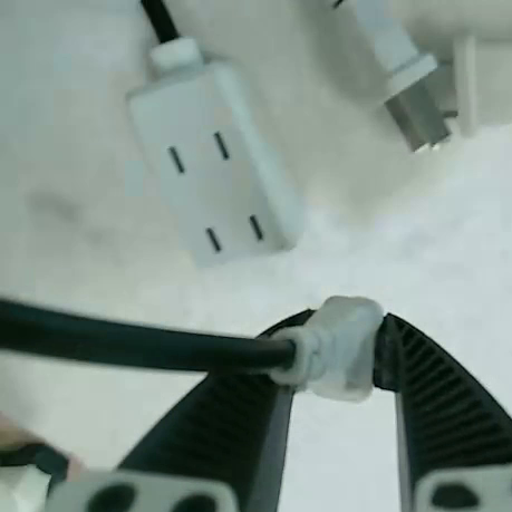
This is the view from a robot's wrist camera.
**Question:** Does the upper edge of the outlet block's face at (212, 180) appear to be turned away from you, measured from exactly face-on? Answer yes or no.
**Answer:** no

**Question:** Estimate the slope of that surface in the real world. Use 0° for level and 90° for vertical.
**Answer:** 6°

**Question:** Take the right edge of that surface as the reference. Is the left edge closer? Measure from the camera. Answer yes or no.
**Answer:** no

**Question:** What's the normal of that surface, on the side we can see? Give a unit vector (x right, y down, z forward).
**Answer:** (-0.22, 0.35, -0.91)

